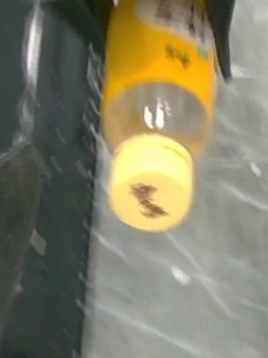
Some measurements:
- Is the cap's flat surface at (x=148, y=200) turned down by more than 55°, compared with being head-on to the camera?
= No.
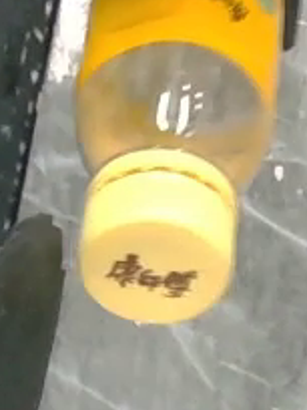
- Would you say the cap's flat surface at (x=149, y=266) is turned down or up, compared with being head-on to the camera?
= Down.
